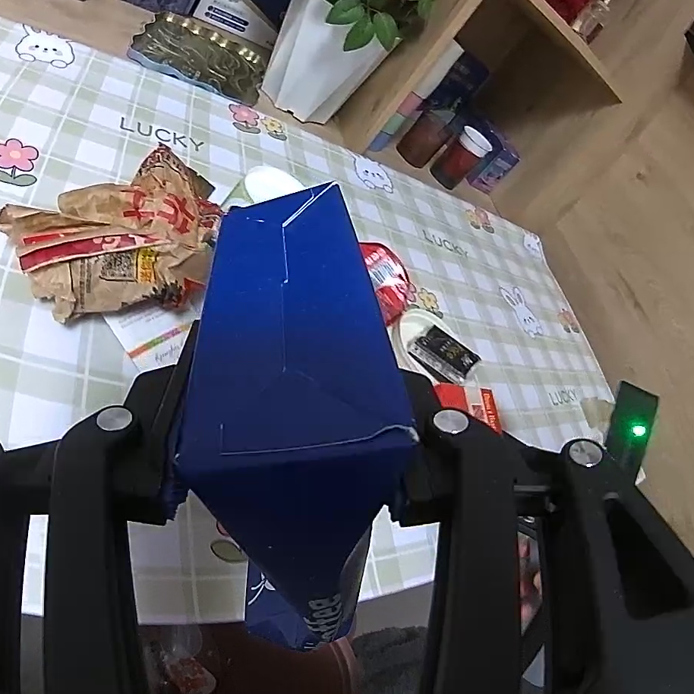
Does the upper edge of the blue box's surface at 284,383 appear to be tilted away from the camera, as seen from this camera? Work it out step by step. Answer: Normal (right, down, forward): x=-0.06, y=-0.69, z=-0.72
Result: yes
